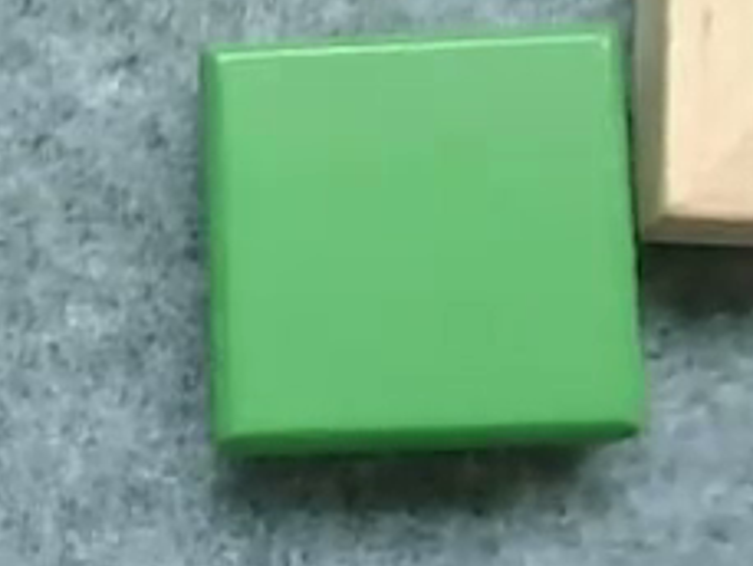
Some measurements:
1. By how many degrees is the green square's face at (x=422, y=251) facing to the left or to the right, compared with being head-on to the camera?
Right by 10°.
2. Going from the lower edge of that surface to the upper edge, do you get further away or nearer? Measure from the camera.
Further away.
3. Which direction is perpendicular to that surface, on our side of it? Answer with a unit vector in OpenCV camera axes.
[0.14, -0.21, -0.97]
